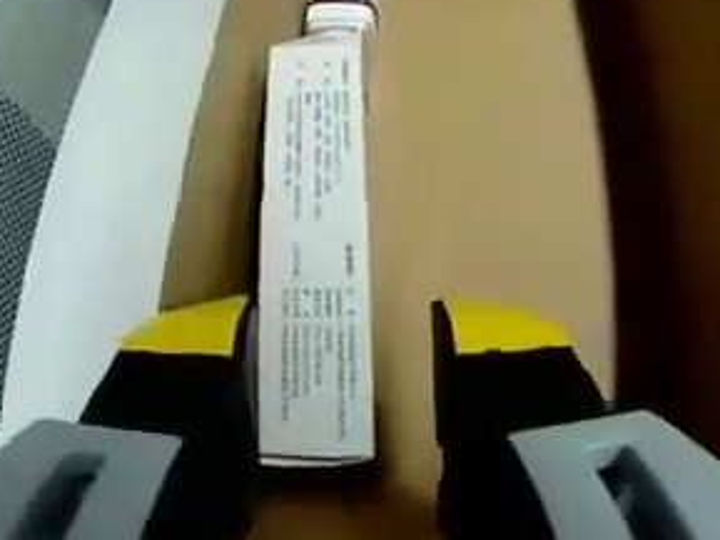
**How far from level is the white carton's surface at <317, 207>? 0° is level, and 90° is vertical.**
4°

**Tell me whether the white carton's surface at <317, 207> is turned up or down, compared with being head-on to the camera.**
Up

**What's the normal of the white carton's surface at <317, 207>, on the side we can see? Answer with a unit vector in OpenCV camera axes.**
x=-0.02, y=-0.20, z=-0.98

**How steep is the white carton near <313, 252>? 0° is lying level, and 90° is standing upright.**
0°

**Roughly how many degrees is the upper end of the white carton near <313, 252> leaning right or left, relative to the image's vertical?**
0°

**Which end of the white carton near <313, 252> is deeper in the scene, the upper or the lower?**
Upper

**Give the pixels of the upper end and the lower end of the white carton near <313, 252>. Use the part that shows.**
<316, 35> and <314, 465>

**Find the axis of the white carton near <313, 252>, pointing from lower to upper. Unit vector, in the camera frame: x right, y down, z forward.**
x=-0.02, y=-0.98, z=0.19

